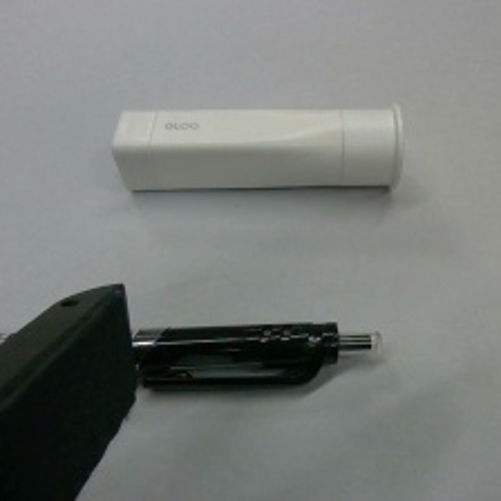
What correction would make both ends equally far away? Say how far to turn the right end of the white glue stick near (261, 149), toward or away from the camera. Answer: turn it away from the camera by 7°
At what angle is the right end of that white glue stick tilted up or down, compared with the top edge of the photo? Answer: down by 1°
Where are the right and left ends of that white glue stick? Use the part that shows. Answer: (401, 152) and (112, 146)
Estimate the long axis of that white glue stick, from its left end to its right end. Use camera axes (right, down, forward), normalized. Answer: x=0.99, y=0.02, z=-0.13
